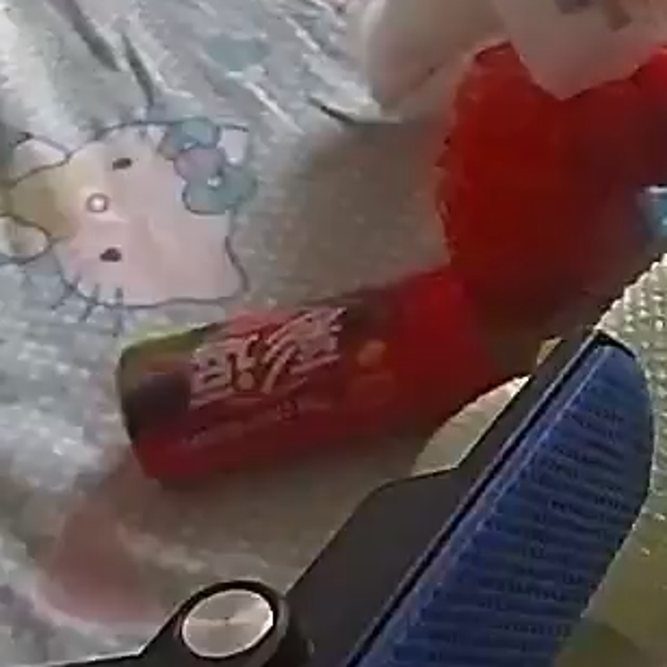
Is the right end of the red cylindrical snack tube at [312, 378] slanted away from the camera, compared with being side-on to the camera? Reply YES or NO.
NO

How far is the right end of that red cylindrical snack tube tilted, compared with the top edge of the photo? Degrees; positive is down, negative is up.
-14

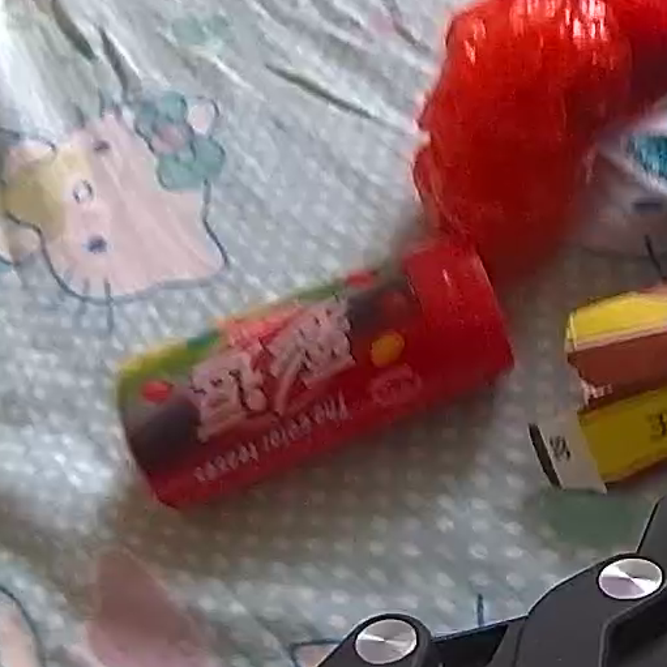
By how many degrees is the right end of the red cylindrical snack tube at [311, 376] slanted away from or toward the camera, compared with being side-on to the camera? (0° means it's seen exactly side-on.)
toward the camera by 6 degrees

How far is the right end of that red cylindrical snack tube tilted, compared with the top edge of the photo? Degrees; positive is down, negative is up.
-22

